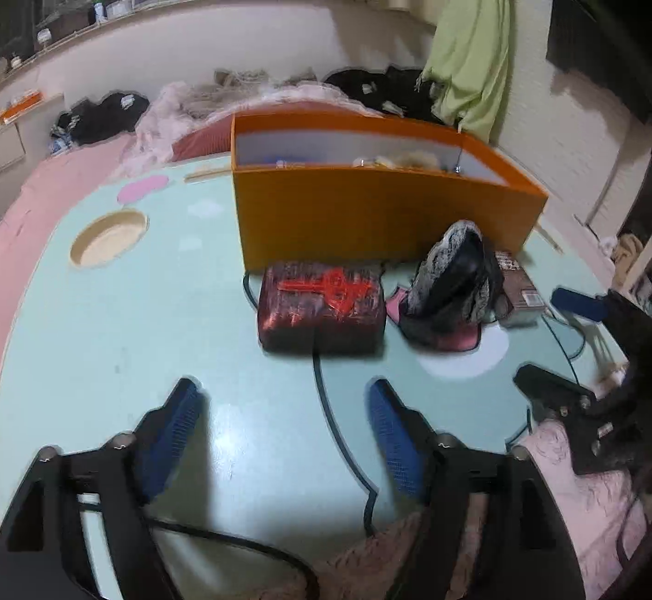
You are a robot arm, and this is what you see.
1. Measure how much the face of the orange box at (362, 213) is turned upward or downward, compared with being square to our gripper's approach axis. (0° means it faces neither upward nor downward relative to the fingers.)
37 degrees down
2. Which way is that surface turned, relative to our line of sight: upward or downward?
down
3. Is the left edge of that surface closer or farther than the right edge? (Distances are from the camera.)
closer
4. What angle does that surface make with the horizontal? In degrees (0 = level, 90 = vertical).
88 degrees
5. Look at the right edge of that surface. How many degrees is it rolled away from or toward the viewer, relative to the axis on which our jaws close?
5 degrees away
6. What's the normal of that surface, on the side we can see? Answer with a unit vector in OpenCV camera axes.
[0.19, 0.77, -0.61]
